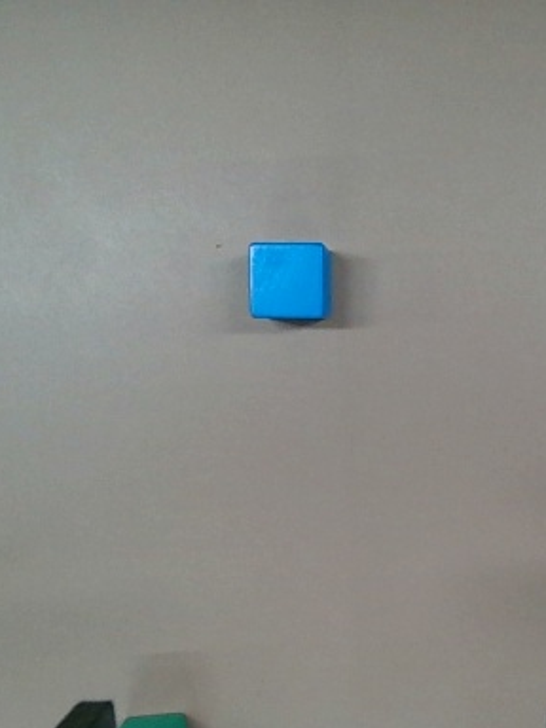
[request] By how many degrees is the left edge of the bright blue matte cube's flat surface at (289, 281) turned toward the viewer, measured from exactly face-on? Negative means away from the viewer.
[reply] -6
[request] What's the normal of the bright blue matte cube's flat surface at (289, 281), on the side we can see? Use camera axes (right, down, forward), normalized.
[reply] x=-0.13, y=0.03, z=-0.99
